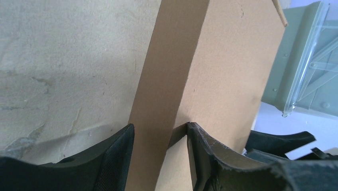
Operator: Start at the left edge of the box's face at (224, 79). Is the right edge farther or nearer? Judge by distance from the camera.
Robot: farther
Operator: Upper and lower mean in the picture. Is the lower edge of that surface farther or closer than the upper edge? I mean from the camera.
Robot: farther
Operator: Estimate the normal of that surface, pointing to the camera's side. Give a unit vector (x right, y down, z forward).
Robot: [0.67, 0.25, -0.70]
